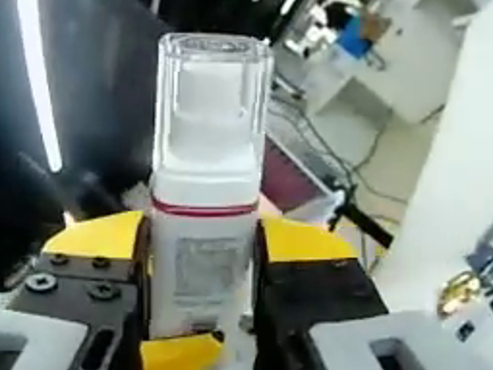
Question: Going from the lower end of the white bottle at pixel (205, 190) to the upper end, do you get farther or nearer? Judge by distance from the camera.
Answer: nearer

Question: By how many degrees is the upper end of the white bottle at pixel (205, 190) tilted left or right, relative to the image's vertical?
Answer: right by 4°

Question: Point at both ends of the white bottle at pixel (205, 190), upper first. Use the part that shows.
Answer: (212, 35) and (194, 342)

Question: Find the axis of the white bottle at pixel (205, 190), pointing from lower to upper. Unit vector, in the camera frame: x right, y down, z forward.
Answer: (0.08, -0.88, -0.47)

